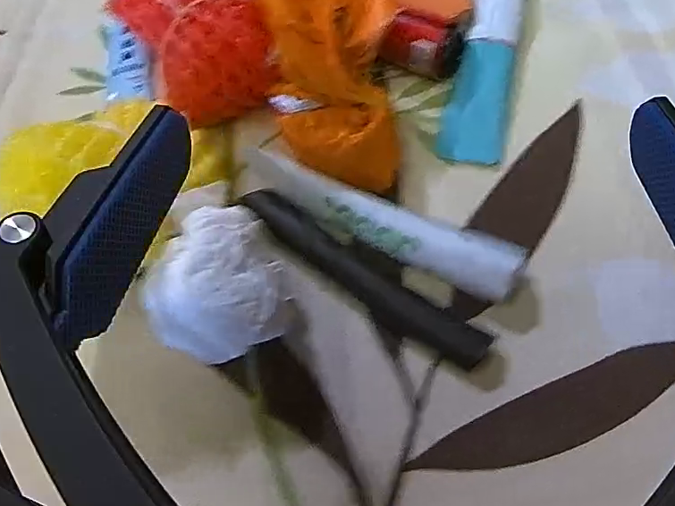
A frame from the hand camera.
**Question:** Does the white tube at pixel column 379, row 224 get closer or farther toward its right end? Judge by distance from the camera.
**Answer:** Closer.

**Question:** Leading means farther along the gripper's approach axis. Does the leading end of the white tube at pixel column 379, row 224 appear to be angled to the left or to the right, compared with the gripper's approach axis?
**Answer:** To the left.

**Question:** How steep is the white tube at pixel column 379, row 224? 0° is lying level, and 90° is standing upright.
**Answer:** 3 deg.

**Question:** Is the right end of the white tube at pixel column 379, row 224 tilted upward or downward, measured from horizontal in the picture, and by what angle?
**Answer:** 25 deg downward.

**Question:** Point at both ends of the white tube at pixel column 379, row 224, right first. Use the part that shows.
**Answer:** column 517, row 281 and column 246, row 156

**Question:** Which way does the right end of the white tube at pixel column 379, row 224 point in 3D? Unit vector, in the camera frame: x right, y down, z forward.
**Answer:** x=0.85, y=0.45, z=-0.26

